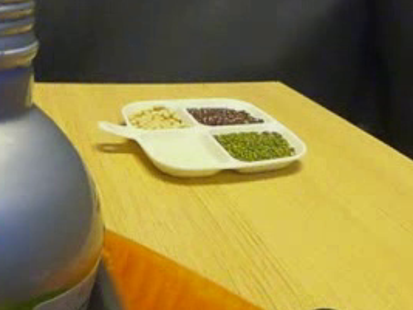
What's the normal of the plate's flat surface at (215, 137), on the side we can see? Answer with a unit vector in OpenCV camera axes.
[0.13, -0.89, -0.44]

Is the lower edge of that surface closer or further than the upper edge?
Closer

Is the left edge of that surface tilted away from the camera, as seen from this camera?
No

